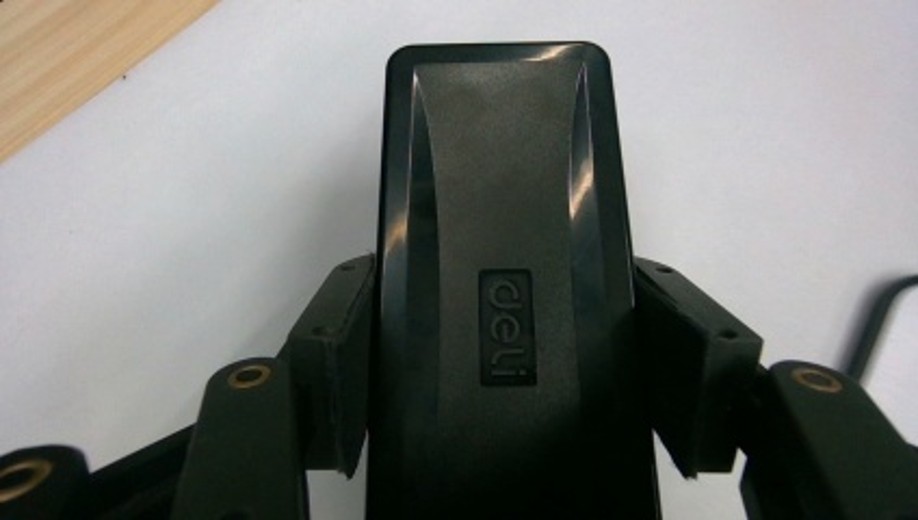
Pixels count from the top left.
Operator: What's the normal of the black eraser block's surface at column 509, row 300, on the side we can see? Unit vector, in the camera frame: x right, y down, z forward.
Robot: [-0.02, -0.28, -0.96]
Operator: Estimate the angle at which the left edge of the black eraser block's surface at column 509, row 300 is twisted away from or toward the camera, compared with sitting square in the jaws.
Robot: 1° away from the camera
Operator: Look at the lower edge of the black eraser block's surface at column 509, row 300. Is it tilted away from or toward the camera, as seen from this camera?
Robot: toward the camera
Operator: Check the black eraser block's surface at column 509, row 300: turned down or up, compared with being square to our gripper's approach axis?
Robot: up
